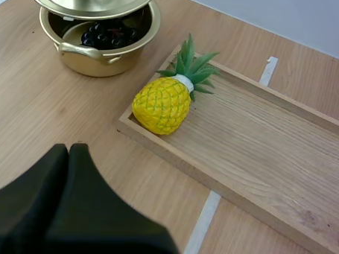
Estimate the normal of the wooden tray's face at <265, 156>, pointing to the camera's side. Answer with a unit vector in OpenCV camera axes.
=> x=0.20, y=-0.49, z=-0.85
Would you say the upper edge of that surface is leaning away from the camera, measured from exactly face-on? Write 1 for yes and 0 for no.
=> 1
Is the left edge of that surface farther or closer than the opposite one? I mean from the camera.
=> closer
